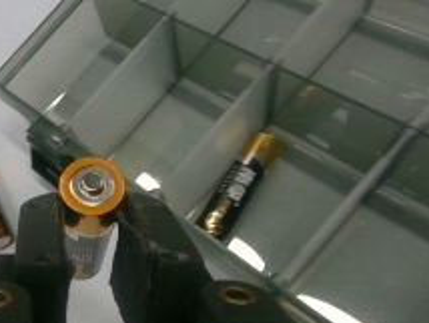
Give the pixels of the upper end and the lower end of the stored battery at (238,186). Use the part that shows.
(273,135) and (206,233)

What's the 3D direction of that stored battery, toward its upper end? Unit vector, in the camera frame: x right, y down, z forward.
x=0.50, y=-0.79, z=0.35

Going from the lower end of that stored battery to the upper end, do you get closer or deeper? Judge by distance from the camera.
Deeper

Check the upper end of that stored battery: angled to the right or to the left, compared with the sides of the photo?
To the right

